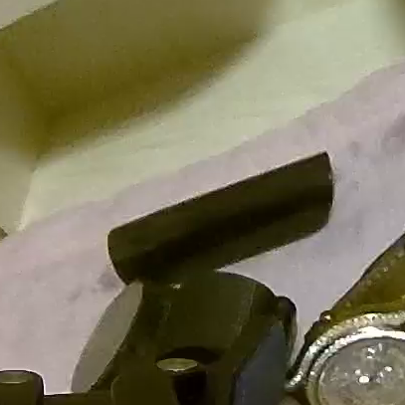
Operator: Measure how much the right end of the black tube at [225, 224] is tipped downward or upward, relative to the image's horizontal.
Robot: Up by 20 deg
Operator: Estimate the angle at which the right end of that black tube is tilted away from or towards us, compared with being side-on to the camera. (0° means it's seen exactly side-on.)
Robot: Towards by 18 deg
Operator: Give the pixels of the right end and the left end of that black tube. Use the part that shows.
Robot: [339, 182] and [112, 266]
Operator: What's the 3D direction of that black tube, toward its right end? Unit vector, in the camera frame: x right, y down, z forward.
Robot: x=0.89, y=-0.34, z=-0.32
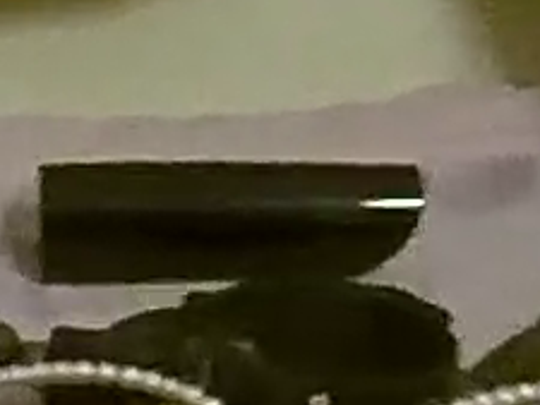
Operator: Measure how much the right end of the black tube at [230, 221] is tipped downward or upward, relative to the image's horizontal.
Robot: Up by 1 deg
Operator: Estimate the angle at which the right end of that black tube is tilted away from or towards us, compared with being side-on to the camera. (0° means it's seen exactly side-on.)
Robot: Away by 4 deg
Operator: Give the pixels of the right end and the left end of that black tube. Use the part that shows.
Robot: [426, 219] and [33, 226]
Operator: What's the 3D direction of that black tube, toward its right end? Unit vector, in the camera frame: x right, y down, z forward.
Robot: x=1.00, y=-0.03, z=0.08
